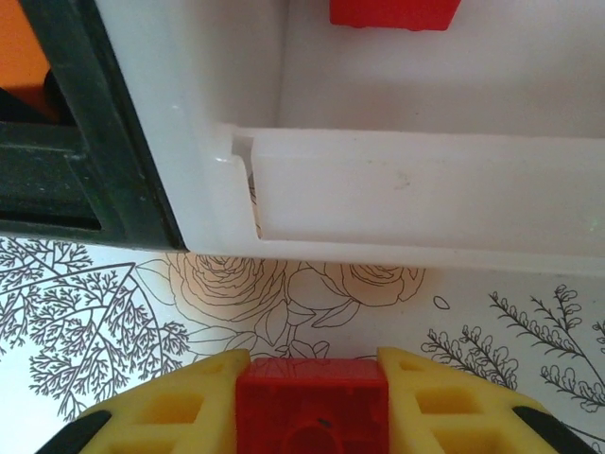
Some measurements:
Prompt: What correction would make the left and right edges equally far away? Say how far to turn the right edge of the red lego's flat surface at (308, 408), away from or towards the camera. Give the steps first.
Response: Normal (right, down, forward): (-0.02, -0.07, -1.00)
Result: 0 degrees

